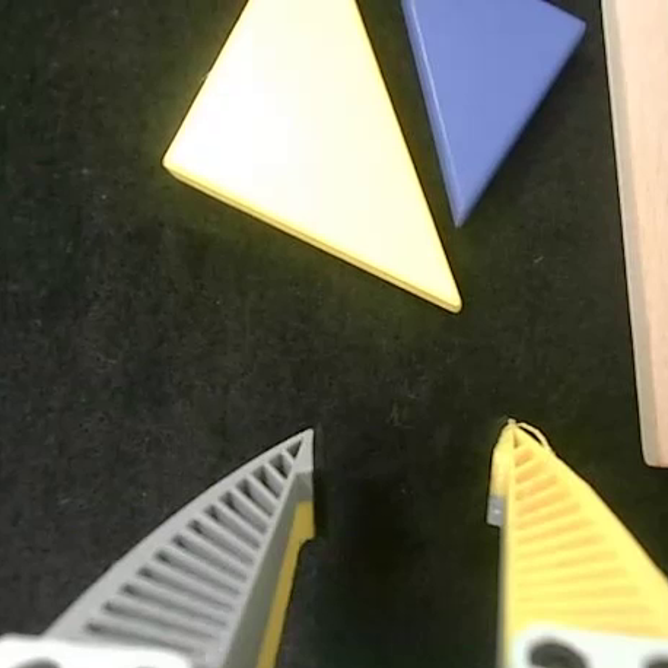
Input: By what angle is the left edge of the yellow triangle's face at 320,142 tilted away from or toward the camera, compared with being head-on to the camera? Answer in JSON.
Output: {"direction": "away", "degrees": 8}
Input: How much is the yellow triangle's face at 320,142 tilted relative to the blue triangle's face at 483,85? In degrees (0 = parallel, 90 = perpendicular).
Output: 1 degree
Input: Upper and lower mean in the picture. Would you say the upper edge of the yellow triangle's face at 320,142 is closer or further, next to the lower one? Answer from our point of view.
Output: further
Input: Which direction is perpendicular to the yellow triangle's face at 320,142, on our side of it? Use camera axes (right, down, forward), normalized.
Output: (-0.11, -0.17, -0.98)
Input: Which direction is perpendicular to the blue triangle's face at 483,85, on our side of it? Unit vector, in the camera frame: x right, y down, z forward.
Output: (-0.12, -0.15, -0.98)
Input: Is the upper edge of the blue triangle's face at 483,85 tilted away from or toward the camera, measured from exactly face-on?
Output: away
